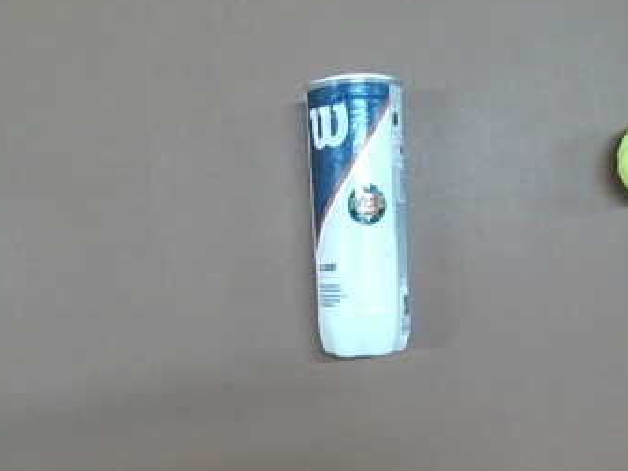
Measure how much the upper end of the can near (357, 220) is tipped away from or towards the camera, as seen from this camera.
Away by 3 degrees
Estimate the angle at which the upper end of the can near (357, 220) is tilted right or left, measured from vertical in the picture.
Left by 3 degrees
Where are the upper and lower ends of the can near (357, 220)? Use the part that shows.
(349, 73) and (365, 356)
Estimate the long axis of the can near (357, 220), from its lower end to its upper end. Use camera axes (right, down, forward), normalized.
[-0.07, -1.00, 0.03]
